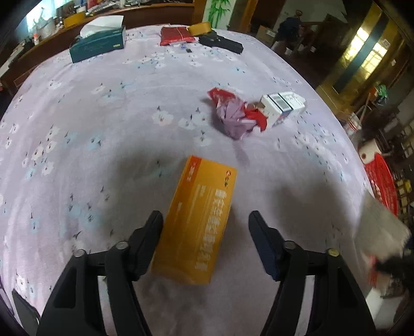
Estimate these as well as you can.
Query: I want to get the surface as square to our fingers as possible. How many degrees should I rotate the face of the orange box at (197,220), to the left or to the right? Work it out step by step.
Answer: Normal (right, down, forward): [0.13, -0.47, -0.87]
Fingers: [-0.02, -0.24, 0.97]
Result: turn it 8° left
